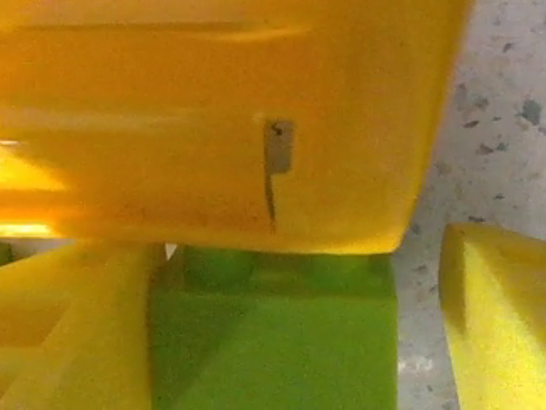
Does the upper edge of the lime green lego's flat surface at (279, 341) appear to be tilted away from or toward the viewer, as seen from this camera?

Toward the viewer.

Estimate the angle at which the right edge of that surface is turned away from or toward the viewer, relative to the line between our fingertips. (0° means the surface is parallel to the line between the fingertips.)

5° toward the viewer.

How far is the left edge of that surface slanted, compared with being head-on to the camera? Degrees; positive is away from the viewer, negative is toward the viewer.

8

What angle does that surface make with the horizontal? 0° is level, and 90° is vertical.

5°.

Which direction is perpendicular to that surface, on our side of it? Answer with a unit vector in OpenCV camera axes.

(-0.12, 0.41, -0.90)

